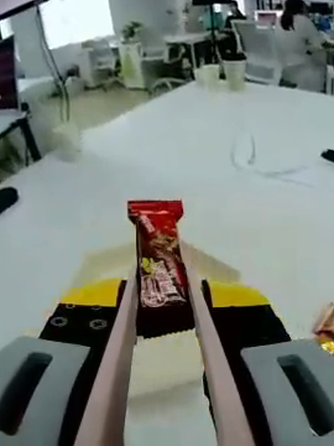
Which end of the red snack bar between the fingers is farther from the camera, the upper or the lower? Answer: Upper.
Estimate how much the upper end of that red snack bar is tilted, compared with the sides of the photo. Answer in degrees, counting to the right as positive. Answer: -8
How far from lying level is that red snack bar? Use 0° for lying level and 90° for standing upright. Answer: 6°.
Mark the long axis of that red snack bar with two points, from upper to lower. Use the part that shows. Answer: x=153, y=198 and x=172, y=335
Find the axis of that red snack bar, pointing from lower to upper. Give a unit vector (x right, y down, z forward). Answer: x=-0.11, y=-0.60, z=0.79
